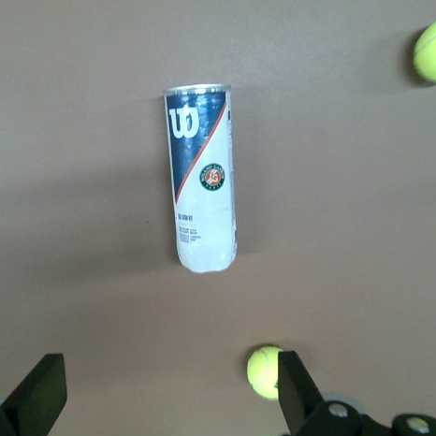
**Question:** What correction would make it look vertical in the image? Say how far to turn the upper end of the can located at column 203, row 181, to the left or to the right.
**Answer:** Turn it right by 4 degrees

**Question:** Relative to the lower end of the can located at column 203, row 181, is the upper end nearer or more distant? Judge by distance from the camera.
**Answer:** Nearer

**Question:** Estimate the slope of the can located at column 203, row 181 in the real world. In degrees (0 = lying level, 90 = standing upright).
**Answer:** 2 degrees

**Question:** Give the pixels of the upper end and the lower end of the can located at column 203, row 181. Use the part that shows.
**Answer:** column 196, row 84 and column 208, row 272

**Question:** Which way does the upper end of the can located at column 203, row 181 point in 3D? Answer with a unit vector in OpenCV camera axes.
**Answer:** [-0.05, -0.95, -0.32]

